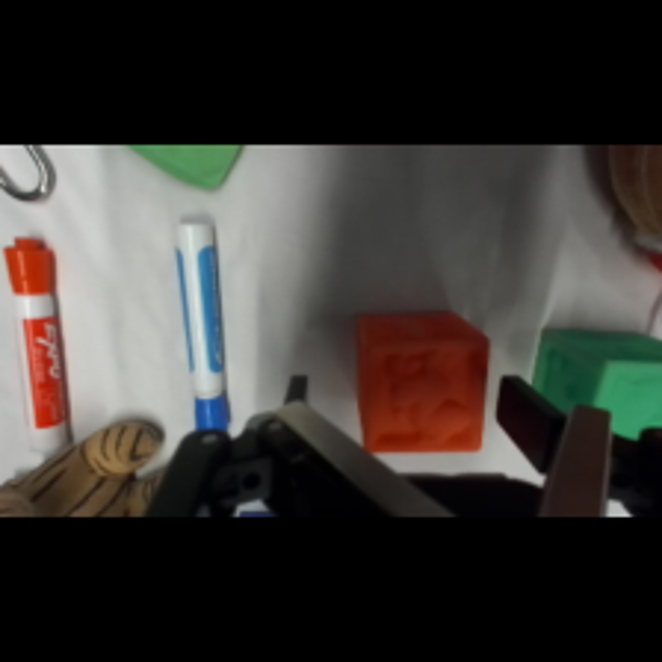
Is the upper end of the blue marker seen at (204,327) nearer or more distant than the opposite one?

Nearer.

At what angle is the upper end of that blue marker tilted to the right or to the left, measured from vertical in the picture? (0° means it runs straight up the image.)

5 degrees to the left.

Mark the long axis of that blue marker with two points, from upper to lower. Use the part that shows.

(194,219) and (213,432)

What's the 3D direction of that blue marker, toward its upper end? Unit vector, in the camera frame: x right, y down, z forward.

(0.01, -0.96, -0.27)

